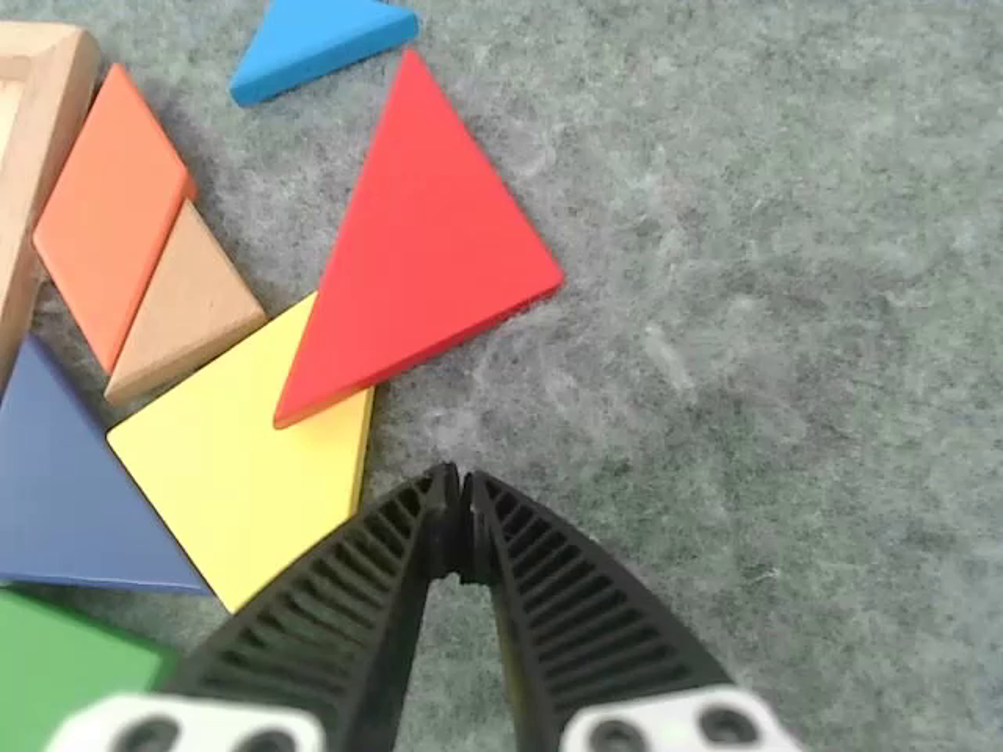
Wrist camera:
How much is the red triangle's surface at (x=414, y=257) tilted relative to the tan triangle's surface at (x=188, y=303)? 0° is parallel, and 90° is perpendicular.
5°
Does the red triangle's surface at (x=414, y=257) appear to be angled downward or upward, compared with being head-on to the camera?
up
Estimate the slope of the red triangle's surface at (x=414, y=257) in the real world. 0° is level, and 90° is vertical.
6°
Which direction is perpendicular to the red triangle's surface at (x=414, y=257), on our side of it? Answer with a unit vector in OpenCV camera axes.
(0.13, -0.32, -0.94)
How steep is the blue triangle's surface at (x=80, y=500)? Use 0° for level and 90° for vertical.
2°
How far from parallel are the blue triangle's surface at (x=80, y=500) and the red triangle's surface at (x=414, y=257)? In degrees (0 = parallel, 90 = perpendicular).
5°
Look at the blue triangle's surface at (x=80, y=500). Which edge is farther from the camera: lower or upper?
upper
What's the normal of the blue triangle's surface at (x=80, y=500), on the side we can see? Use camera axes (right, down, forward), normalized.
(0.05, -0.31, -0.95)
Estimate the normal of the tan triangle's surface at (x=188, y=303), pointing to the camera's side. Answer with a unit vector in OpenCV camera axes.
(0.05, -0.30, -0.95)
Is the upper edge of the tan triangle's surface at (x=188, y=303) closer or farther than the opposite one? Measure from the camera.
farther
